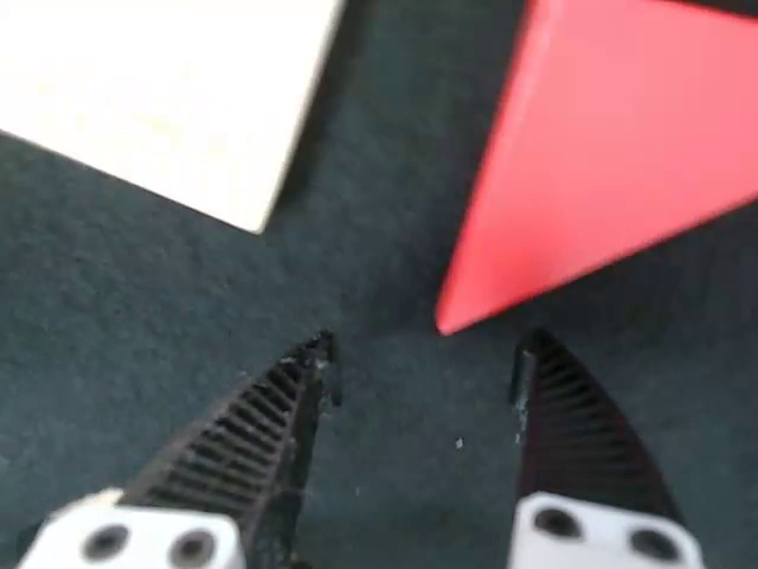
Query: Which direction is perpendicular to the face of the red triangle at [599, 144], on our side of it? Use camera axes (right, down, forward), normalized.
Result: x=-0.07, y=0.48, z=-0.88
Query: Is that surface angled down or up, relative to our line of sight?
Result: down
